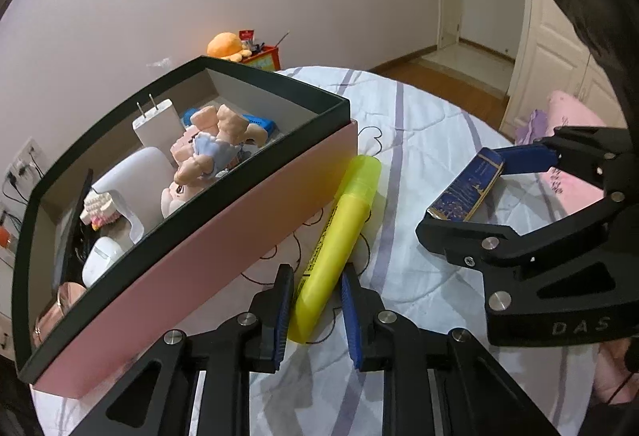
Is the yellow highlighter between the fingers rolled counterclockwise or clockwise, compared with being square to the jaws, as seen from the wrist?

CW

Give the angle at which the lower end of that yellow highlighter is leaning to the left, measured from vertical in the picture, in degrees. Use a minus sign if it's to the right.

23

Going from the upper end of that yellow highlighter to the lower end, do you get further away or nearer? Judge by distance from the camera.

nearer

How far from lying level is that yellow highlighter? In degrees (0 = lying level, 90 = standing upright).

9°

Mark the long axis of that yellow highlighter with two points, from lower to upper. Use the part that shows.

(x=292, y=340) and (x=370, y=155)

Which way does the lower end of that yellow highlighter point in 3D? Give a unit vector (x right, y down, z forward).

(-0.39, 0.86, -0.32)

